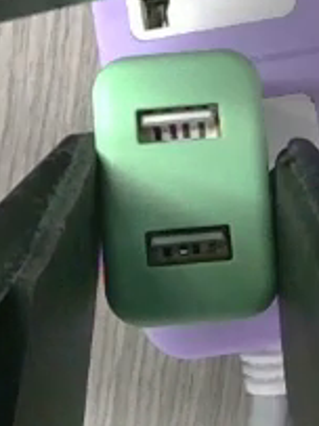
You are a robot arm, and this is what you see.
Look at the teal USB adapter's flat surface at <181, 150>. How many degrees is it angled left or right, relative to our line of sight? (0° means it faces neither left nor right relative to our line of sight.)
3 deg left
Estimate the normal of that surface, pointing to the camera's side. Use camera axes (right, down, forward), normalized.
x=-0.07, y=0.05, z=-1.00
